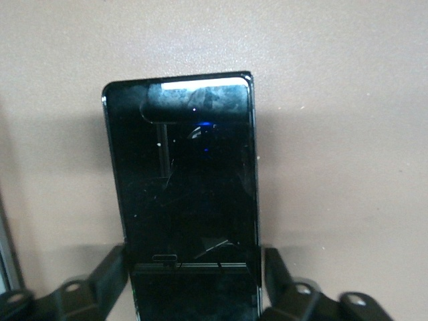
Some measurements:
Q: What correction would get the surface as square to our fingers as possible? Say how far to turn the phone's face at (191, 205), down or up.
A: turn it up by 6°
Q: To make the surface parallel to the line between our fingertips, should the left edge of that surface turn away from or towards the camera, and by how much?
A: turn it towards the camera by 2°
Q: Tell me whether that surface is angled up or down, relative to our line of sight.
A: down
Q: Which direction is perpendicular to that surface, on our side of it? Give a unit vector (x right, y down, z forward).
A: (-0.03, 0.22, -0.98)
